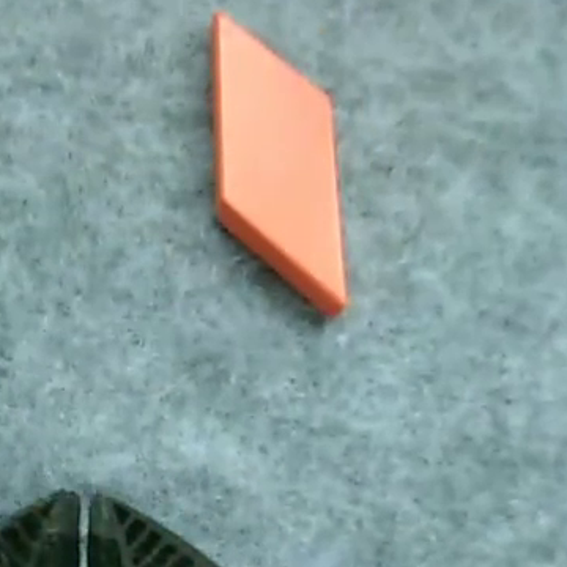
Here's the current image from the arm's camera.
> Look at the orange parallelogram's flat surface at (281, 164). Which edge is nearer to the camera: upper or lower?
lower
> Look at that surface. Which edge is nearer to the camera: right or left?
left
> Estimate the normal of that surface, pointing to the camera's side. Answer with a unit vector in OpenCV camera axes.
(0.21, -0.38, -0.90)
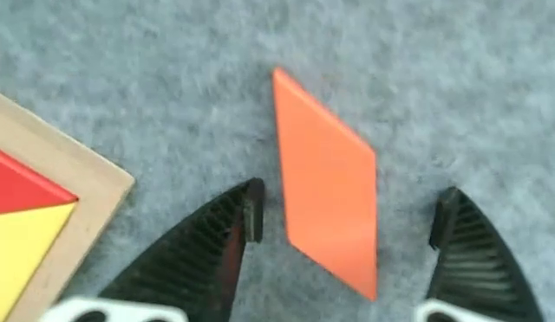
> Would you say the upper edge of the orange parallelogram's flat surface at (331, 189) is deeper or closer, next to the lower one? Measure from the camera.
closer
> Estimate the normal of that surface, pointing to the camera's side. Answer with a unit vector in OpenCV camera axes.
(-0.02, 0.38, -0.92)
